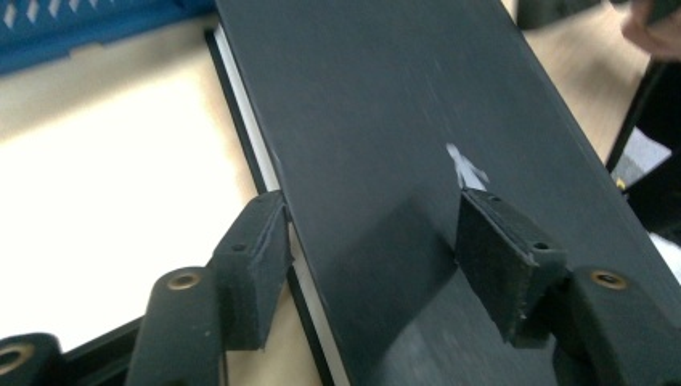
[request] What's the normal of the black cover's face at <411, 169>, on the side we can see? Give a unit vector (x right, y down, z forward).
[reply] x=0.25, y=-0.37, z=-0.89
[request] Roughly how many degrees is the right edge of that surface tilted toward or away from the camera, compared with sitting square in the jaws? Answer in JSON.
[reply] {"direction": "away", "degrees": 15}
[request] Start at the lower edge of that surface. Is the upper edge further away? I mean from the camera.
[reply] Yes.
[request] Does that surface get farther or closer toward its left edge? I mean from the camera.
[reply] Closer.
